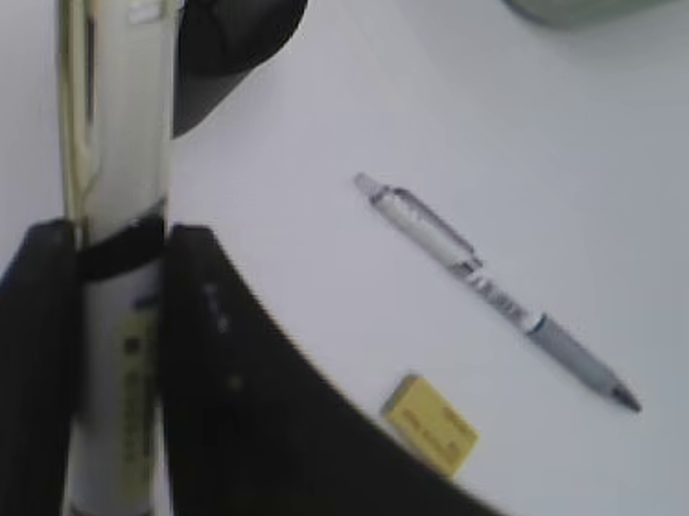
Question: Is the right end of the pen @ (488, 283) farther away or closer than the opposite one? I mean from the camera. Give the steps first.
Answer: Ends: right (636, 413); left (360, 171)
Axis, left to right (right, down, forward): [0.72, 0.65, 0.23]
Result: farther away

